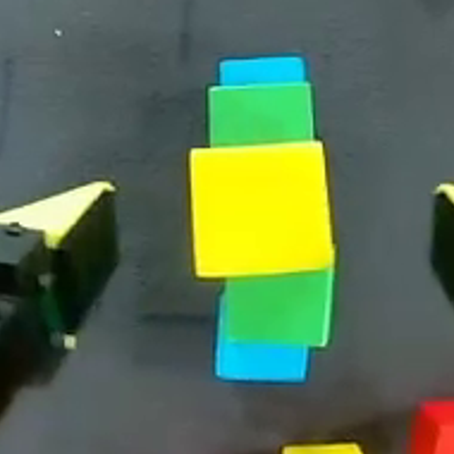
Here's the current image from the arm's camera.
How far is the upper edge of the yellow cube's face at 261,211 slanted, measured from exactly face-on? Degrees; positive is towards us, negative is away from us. 1
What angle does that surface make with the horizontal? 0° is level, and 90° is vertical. 3 degrees
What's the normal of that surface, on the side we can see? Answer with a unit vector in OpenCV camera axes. [-0.05, 0.05, -1.00]
